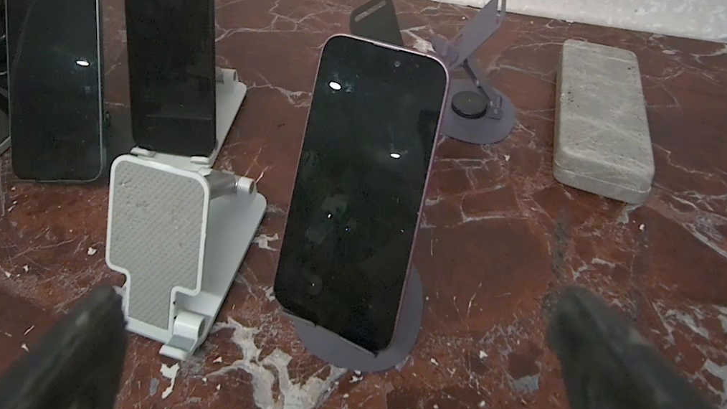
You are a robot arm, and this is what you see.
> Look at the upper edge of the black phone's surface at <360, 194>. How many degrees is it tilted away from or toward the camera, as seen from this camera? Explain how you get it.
Normal (right, down, forward): x=-0.28, y=0.24, z=-0.93
Result: 13° toward
